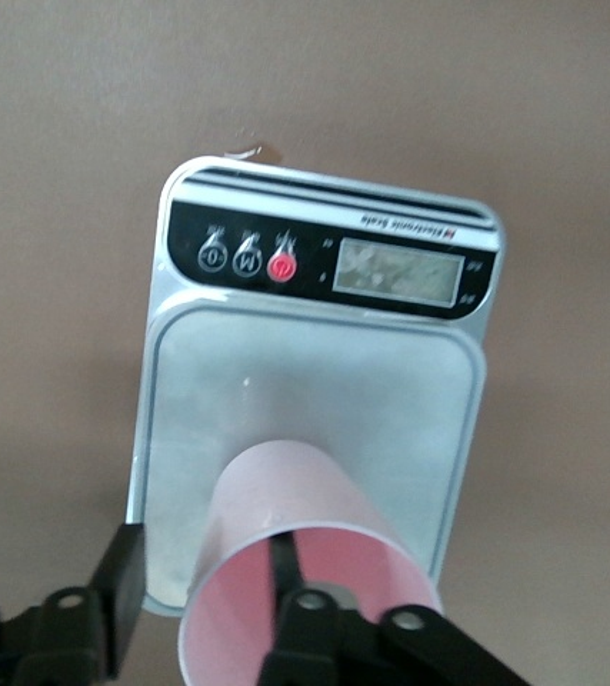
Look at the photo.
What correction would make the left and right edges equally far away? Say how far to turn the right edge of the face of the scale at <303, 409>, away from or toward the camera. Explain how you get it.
Normal (right, down, forward): (0.15, 0.20, -0.97)
Result: Turn it toward the camera by 9°
